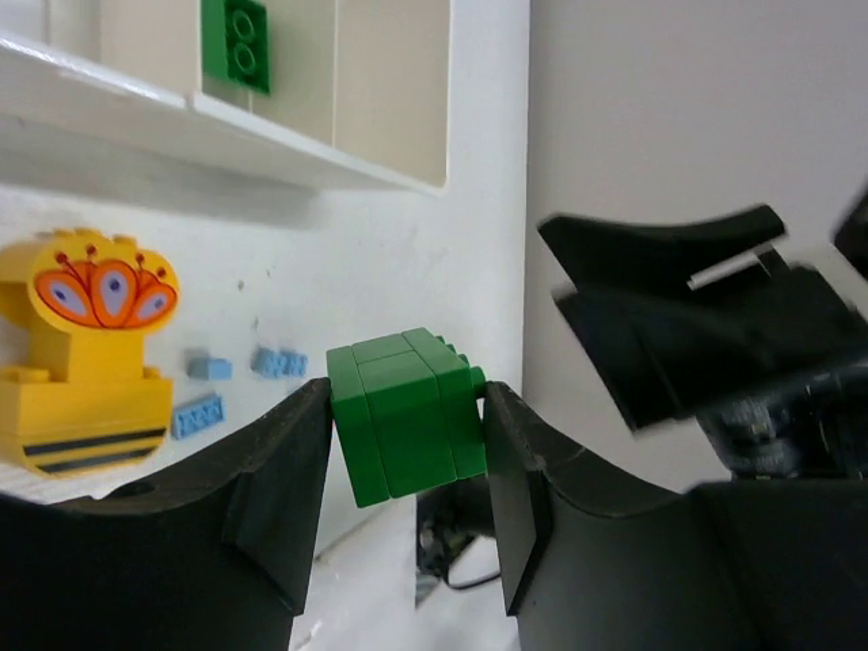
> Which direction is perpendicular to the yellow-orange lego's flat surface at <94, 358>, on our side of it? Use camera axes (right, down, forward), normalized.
x=0.89, y=0.05, z=-0.46
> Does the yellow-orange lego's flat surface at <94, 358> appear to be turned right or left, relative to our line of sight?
right
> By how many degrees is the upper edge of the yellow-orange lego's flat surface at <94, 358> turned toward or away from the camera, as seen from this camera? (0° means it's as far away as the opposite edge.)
toward the camera by 6 degrees
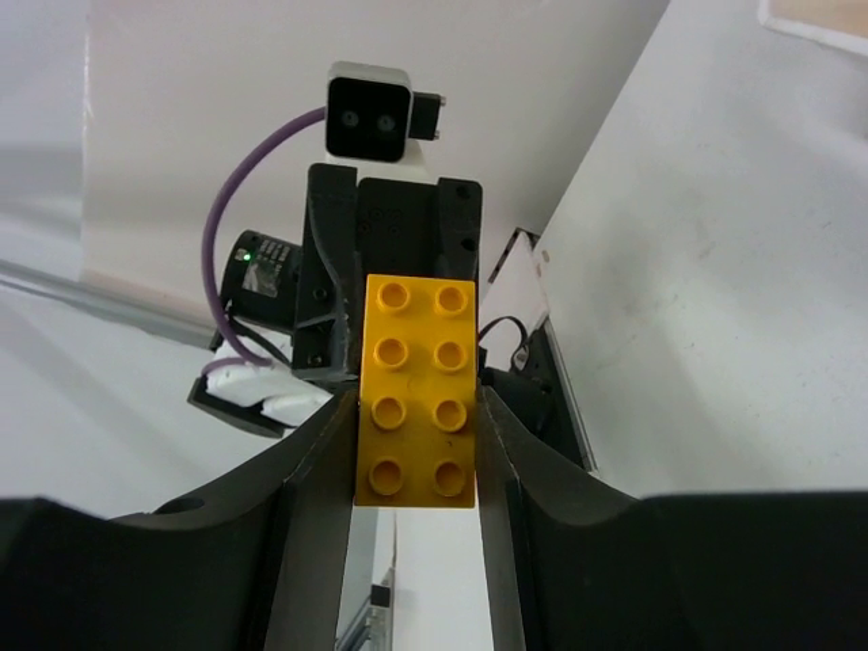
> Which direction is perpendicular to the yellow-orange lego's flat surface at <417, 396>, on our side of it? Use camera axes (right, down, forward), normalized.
x=0.08, y=-0.35, z=-0.93
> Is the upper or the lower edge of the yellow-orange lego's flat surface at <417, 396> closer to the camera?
the lower edge
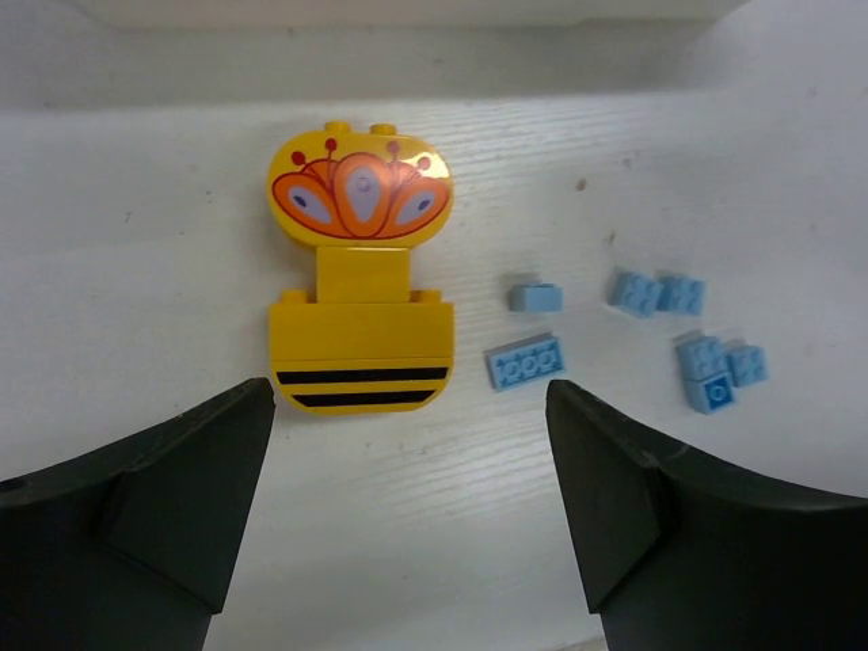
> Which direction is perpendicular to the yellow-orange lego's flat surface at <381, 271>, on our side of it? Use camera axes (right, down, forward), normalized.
x=0.21, y=0.05, z=-0.98
